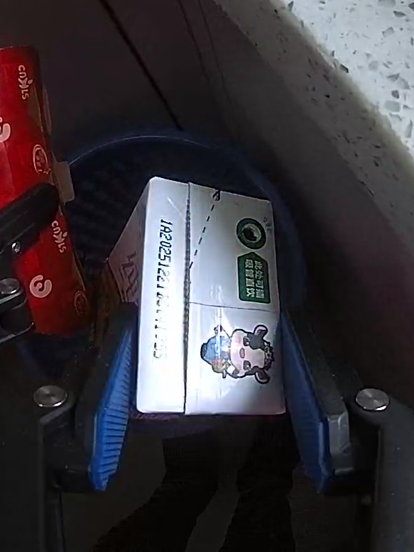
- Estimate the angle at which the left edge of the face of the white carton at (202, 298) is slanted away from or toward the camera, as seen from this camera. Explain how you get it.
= Normal (right, down, forward): [0.30, -0.33, -0.90]
Result: Toward by 17°.
